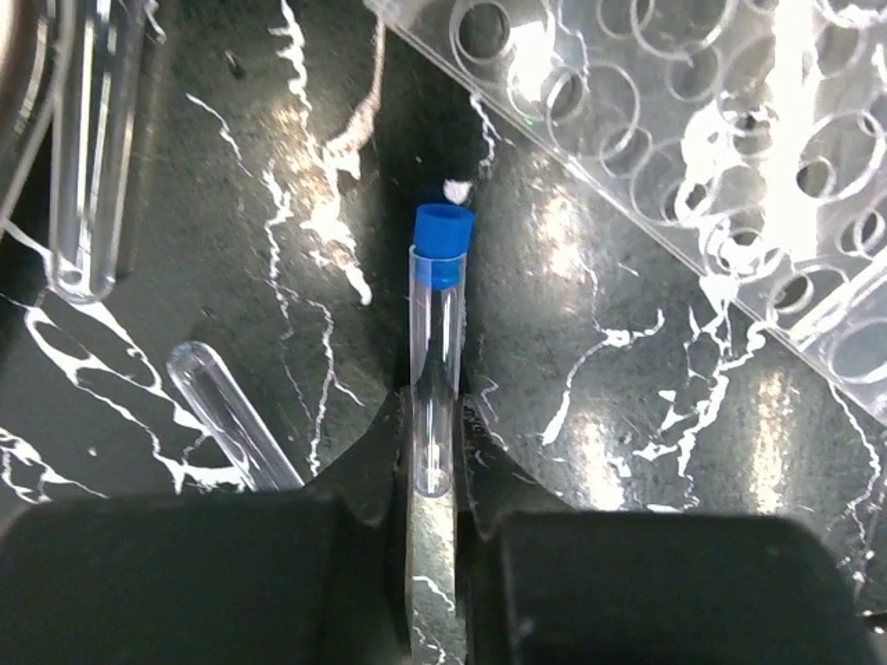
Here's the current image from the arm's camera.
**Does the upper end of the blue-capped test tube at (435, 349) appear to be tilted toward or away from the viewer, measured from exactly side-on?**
toward

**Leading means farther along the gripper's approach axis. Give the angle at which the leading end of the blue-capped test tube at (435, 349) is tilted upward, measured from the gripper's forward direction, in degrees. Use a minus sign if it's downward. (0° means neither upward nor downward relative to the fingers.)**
71

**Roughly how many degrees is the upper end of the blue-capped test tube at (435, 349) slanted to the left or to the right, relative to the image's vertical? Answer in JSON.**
{"direction": "right", "degrees": 2}

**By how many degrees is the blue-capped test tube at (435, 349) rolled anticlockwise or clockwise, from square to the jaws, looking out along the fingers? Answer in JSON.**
{"direction": "clockwise", "degrees": 2}

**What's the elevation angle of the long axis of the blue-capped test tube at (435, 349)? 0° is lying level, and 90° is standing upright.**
0 degrees

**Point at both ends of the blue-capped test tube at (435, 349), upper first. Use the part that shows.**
(441, 204) and (429, 496)

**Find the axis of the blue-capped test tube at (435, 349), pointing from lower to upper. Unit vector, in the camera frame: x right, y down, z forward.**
(0.04, -0.87, -0.50)

